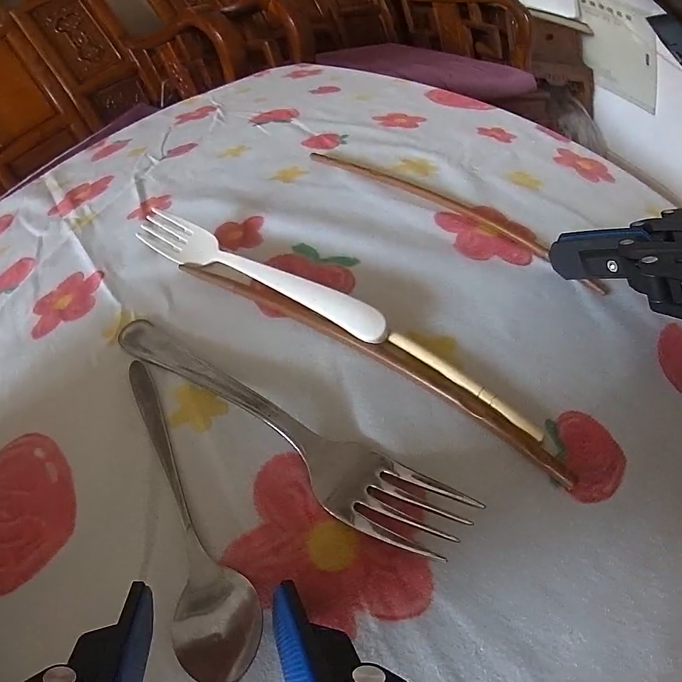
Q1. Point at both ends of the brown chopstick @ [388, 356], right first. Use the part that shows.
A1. [576, 479] and [181, 265]

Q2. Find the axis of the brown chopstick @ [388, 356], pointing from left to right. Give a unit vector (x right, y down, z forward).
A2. [0.79, 0.39, -0.47]

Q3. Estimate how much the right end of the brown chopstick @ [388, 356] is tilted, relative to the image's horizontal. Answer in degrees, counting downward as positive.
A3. 29

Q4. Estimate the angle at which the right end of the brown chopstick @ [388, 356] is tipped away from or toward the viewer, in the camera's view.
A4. 29 degrees toward.

